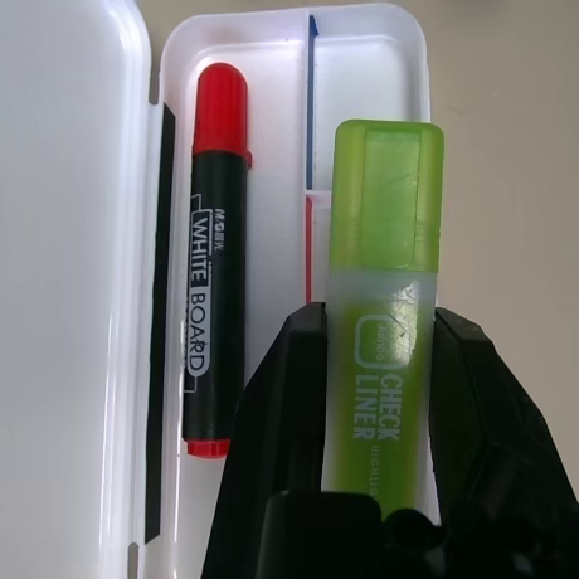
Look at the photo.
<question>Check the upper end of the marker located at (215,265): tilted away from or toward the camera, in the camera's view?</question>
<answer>Away from the camera.</answer>
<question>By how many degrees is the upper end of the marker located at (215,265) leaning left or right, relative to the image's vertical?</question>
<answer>Right by 1 deg.</answer>
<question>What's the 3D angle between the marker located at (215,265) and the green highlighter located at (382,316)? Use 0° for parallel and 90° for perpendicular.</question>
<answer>10 deg.</answer>
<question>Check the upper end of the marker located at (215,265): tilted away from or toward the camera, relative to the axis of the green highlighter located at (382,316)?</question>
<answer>Away from the camera.</answer>
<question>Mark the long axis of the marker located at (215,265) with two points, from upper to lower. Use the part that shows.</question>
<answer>(221,63) and (211,457)</answer>
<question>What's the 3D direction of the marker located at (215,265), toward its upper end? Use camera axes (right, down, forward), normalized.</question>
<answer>x=0.00, y=-0.98, z=0.18</answer>
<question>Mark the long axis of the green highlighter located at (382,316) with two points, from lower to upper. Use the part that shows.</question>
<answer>(373,514) and (391,120)</answer>
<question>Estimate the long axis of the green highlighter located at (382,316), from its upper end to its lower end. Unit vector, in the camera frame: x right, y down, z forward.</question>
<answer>x=-0.04, y=1.00, z=0.00</answer>
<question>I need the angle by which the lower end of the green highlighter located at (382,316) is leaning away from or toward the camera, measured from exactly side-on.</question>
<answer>Away from the camera by 3 deg.</answer>
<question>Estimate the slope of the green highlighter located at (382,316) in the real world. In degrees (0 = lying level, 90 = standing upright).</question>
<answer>8 deg.</answer>
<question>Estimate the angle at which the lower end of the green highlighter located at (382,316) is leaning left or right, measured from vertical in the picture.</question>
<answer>Left by 3 deg.</answer>
